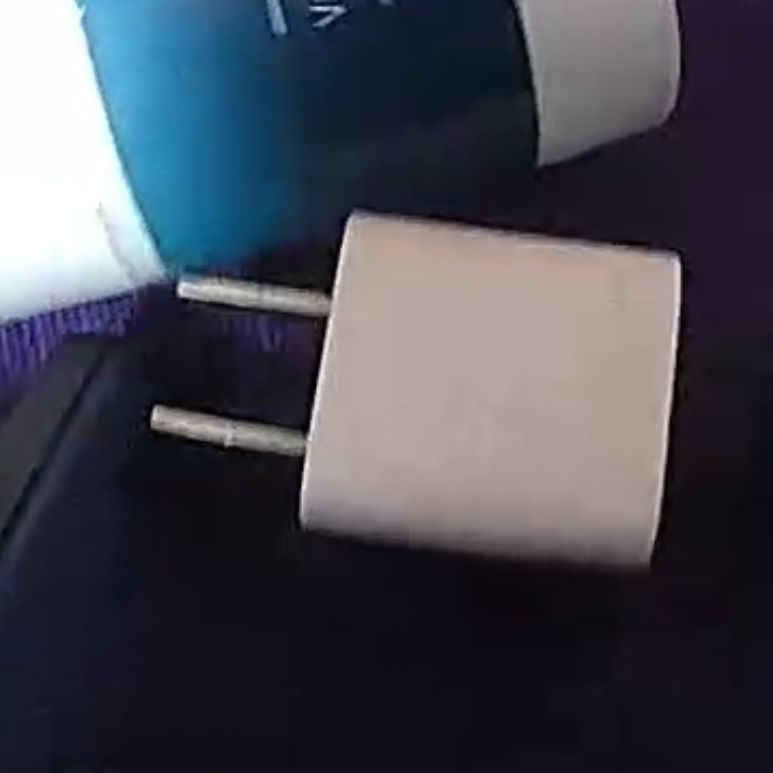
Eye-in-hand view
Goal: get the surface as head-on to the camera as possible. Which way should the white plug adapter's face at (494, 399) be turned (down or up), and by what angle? turn it 8 degrees down
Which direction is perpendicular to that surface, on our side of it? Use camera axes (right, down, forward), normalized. [0.00, -0.14, -0.99]
